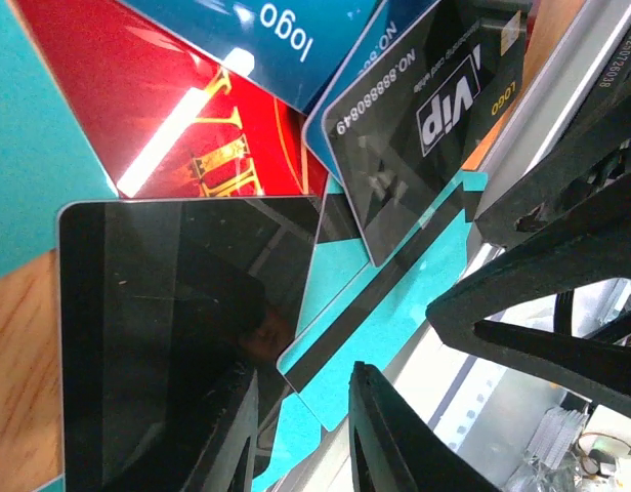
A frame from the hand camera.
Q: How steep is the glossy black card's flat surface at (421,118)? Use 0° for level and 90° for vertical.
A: 3°
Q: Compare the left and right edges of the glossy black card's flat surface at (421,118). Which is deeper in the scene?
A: The right edge
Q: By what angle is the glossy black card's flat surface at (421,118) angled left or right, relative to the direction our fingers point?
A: 43° right
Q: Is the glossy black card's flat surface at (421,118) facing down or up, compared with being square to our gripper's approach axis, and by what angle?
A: 6° down
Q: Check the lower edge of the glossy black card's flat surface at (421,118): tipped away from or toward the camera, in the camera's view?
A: Away from the camera
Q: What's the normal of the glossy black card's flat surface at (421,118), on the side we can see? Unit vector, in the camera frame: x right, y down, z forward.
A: (0.69, 0.40, -0.61)
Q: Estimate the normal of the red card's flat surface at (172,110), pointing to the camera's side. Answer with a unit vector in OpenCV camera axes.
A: (0.66, 0.38, -0.64)
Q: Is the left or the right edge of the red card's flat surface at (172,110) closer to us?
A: The left edge
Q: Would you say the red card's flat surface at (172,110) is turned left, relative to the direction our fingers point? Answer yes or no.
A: No
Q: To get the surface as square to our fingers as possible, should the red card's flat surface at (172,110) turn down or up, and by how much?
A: Turn it 3° up
